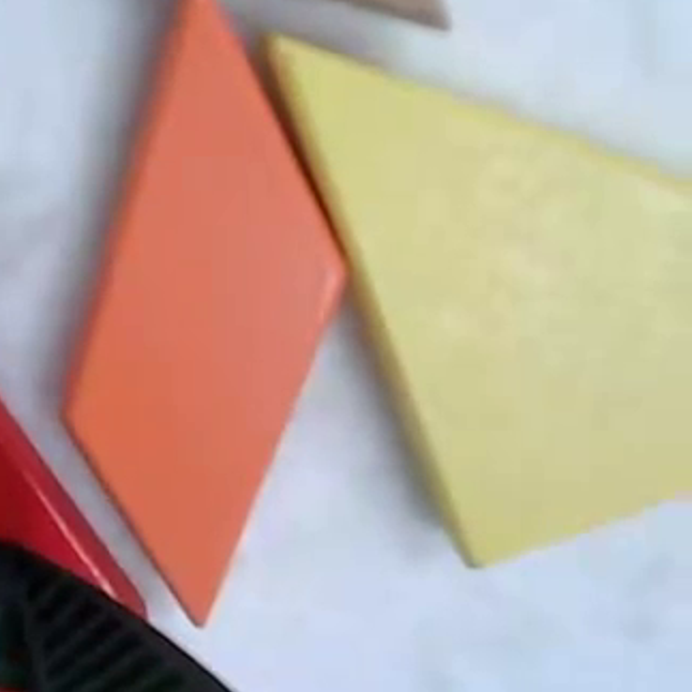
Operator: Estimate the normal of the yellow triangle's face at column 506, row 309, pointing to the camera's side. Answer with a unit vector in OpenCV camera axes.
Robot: x=0.25, y=0.35, z=-0.90
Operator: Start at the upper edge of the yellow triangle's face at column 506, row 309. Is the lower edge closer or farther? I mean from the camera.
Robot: farther
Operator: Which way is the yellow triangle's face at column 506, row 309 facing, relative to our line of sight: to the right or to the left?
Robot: right
